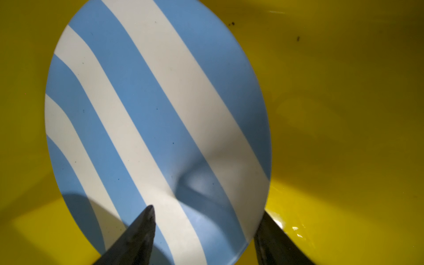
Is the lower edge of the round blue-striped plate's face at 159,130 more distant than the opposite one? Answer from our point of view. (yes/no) yes
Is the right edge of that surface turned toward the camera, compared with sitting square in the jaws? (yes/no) yes
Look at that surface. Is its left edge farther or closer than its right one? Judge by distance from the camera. farther
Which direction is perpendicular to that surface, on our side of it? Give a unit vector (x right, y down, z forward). [-0.34, 0.16, -0.93]
